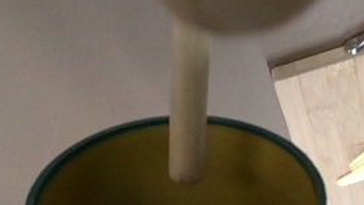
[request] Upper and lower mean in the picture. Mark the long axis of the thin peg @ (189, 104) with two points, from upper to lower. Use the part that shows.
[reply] (194, 21) and (184, 181)
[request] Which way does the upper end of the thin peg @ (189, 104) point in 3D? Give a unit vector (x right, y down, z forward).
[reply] [0.06, -0.94, -0.33]
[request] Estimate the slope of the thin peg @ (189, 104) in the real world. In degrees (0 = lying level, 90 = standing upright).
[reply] 25°
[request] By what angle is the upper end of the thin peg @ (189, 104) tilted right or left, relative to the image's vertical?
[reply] 4° right
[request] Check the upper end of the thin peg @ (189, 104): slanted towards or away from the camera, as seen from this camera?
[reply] towards
